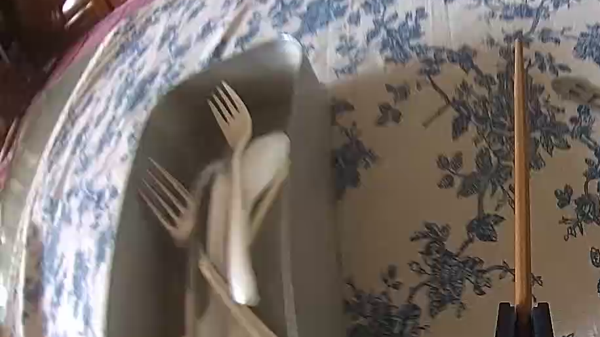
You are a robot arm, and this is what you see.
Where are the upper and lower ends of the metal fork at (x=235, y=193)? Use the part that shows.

(x=238, y=80) and (x=247, y=306)

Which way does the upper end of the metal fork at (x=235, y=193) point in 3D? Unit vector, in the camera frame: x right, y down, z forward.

[-0.13, -0.70, 0.71]

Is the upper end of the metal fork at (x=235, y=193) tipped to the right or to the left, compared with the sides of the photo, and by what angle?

left by 2°

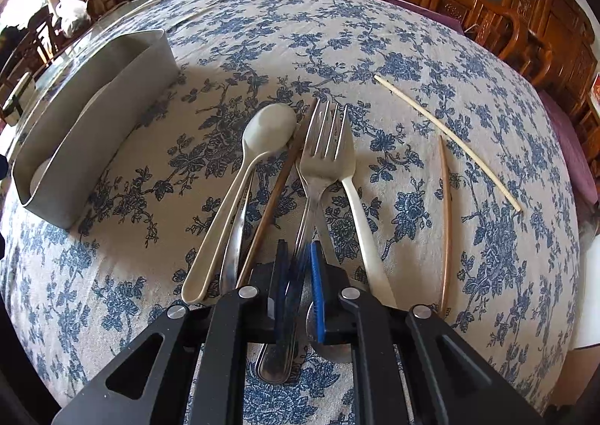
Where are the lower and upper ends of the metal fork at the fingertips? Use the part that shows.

(x=274, y=384) and (x=329, y=102)

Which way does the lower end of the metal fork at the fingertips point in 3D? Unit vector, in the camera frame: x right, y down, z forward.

[-0.19, 0.93, -0.30]

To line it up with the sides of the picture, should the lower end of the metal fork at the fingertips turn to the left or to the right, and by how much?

turn it right by 11°

